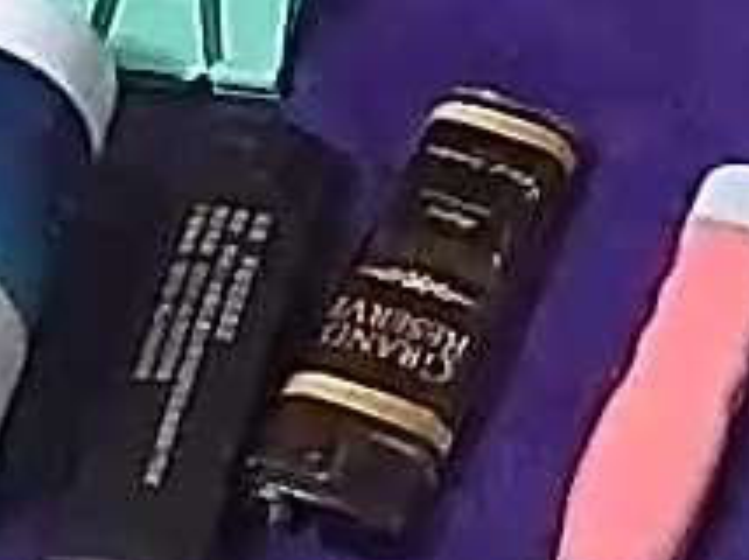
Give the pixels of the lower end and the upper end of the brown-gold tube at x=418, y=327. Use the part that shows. x=311, y=550 and x=526, y=105
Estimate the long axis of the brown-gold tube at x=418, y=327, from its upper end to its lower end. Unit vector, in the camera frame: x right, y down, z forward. [-0.36, 0.69, -0.63]
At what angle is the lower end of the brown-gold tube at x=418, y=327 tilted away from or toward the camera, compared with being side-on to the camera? Toward the camera by 39 degrees.
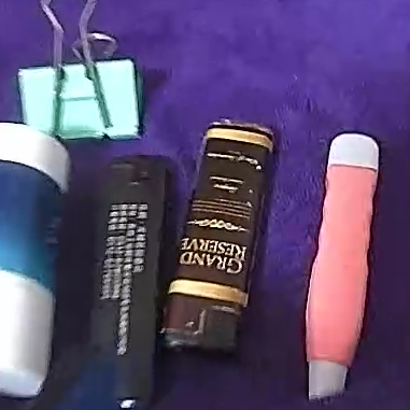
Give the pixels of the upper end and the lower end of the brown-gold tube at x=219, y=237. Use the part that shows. x=240, y=122 and x=201, y=353
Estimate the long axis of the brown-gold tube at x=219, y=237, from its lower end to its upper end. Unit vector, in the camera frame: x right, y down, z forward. [0.17, -0.85, 0.50]
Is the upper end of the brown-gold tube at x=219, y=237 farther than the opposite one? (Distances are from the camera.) Yes.
